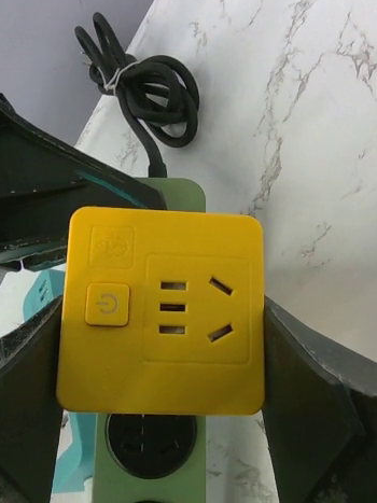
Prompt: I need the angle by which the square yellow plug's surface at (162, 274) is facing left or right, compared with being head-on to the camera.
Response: right by 2°

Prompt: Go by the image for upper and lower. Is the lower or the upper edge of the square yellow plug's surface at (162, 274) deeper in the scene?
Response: upper

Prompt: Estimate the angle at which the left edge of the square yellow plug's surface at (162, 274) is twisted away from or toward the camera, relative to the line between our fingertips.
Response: toward by 3°

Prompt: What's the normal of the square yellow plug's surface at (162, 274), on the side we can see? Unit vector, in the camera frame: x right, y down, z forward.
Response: [0.10, -0.20, -0.98]

